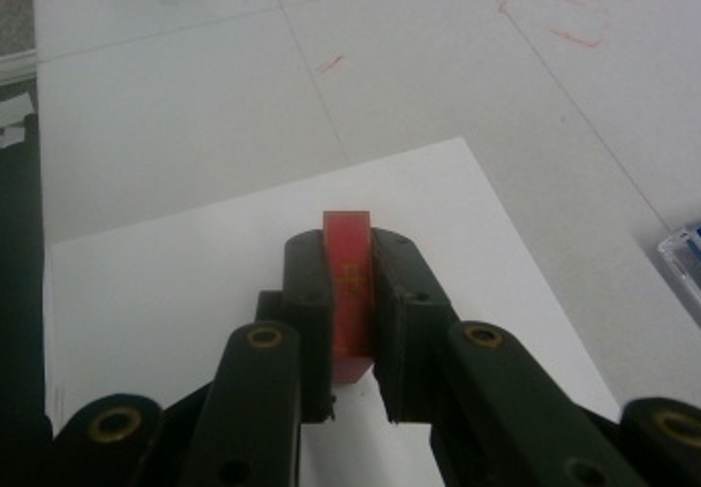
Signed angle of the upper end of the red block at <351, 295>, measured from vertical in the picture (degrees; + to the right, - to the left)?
-4

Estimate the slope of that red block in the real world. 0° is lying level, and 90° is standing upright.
3°

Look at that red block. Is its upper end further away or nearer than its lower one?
Further away

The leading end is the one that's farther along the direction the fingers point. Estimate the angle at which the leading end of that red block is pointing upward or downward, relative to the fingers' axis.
Up by 44°

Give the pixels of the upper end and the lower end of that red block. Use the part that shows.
<345, 211> and <357, 382>

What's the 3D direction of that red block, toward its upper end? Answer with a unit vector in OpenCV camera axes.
[-0.07, -0.88, 0.47]

